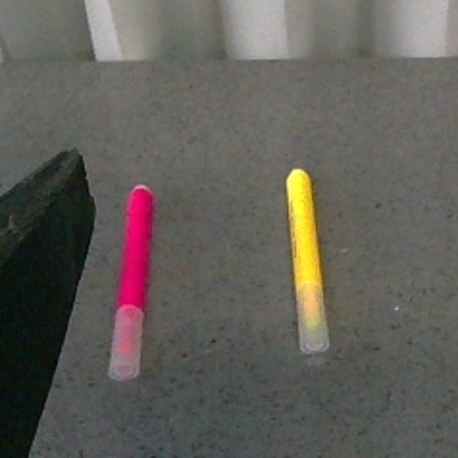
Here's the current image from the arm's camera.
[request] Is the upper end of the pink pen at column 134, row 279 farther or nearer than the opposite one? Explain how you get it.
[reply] Ends: upper column 144, row 185; lower column 123, row 380
Axis, lower to upper (right, down, forward): (-0.02, -0.74, 0.68)
Result: Farther.
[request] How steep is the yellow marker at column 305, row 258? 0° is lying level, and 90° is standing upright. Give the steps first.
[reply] Ends: lower column 314, row 353; upper column 297, row 169
Axis, upper to lower (right, down, forward): (0.00, 0.74, -0.68)
Up: (-0.09, -0.71, -0.69)
Result: 3 degrees.
